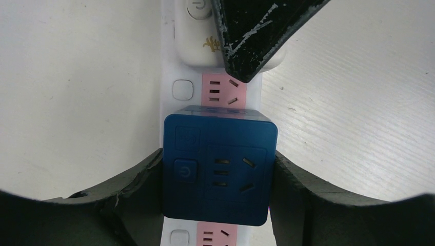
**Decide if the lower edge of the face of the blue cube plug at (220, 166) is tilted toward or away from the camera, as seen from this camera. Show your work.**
Normal (right, down, forward): [-0.05, 0.13, -0.99]
Result: away

